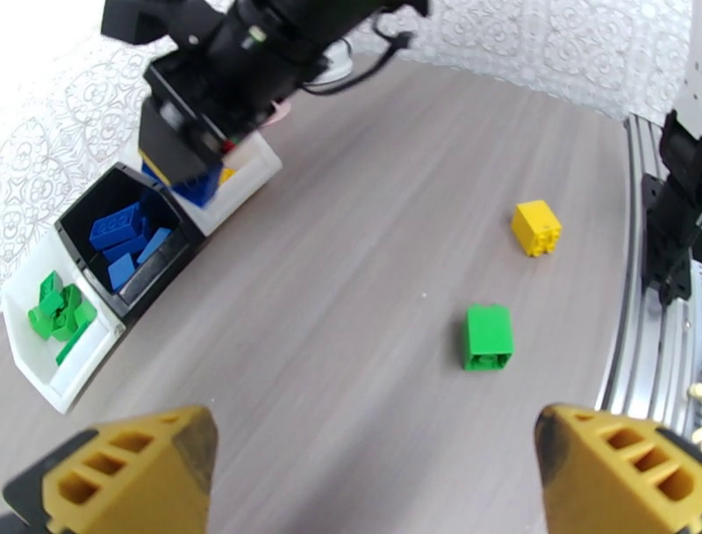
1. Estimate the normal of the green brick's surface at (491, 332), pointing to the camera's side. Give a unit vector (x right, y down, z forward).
[-0.12, -0.61, -0.78]
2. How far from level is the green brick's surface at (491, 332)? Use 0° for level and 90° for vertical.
1 deg
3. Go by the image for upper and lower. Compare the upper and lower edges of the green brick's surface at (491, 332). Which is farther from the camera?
upper
